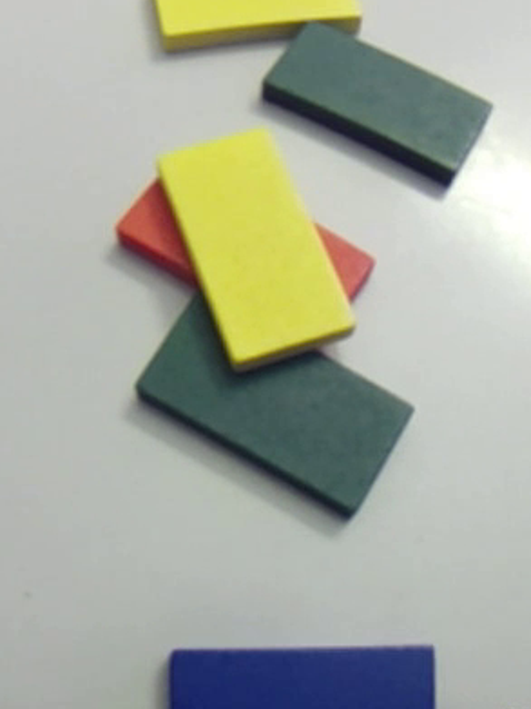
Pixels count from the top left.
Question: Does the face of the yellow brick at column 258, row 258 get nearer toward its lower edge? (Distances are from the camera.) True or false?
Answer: True

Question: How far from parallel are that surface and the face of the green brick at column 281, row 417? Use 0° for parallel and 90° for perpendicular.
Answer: 1°

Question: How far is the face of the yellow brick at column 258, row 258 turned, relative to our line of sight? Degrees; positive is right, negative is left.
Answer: 2

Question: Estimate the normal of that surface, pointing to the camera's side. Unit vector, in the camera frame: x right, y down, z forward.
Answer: [0.04, -0.34, -0.94]

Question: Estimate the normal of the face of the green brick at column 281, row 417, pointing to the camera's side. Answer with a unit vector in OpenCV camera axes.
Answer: [0.05, -0.33, -0.94]

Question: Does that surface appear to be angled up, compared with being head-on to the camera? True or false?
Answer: True

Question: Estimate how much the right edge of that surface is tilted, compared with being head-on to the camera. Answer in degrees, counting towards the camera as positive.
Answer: -4

